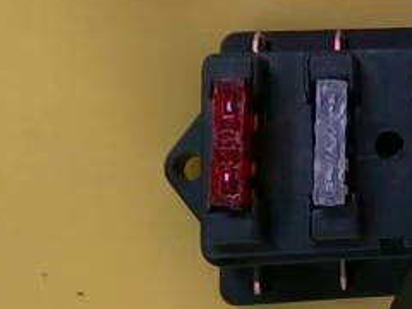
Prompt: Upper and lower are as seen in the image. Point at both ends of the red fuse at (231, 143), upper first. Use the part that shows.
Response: (233, 77) and (230, 210)

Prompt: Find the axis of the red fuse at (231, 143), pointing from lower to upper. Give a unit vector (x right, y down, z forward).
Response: (0.02, -0.99, 0.14)

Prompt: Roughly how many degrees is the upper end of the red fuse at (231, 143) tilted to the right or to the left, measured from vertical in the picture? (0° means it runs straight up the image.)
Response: 1° right.

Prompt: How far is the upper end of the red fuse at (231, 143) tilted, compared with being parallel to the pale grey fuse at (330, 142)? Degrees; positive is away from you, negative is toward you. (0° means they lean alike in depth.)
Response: -1

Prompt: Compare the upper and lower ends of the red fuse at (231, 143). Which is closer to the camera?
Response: Lower.

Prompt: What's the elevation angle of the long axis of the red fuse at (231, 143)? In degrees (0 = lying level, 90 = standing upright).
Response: 2°.

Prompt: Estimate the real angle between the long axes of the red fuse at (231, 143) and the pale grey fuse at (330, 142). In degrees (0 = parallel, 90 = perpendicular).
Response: 2°.

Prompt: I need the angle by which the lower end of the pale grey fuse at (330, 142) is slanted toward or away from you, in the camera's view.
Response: 10° toward.

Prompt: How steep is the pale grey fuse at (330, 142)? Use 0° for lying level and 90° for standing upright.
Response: 3°.

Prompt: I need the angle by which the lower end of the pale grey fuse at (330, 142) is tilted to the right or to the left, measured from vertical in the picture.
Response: 2° left.

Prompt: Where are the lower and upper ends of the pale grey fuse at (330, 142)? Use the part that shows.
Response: (329, 206) and (332, 79)

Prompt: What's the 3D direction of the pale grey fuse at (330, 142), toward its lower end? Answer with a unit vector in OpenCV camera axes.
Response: (-0.06, 0.99, -0.15)

